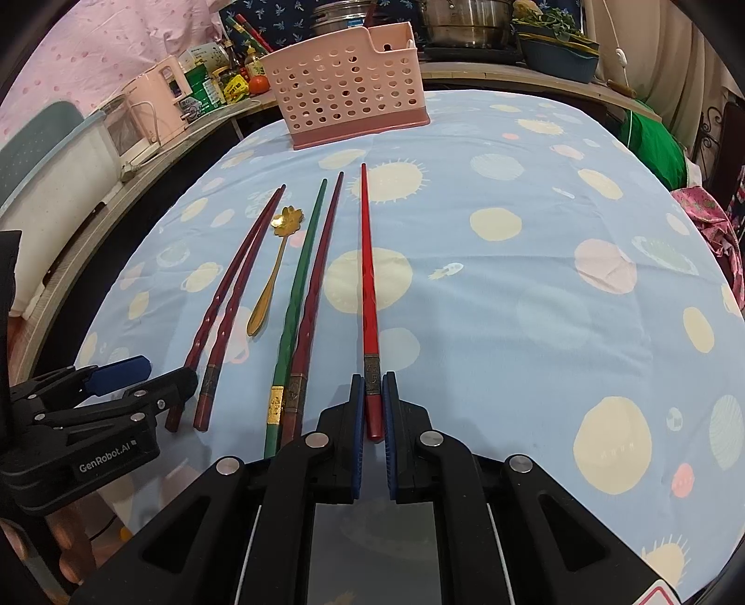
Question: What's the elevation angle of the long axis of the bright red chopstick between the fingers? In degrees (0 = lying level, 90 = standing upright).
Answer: 2 degrees

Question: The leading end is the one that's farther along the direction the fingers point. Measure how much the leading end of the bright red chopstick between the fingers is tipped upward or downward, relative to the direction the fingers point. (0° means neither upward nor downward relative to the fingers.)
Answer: 38 degrees up

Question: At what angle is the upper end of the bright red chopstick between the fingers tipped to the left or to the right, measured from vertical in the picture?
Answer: 3 degrees left

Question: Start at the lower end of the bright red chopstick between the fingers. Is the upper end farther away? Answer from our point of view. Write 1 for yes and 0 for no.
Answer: 1

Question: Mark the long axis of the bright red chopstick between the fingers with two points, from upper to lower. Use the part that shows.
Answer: (363, 164) and (376, 443)

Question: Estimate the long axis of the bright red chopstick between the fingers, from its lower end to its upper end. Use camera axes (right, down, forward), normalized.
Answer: x=-0.04, y=-0.77, z=0.63

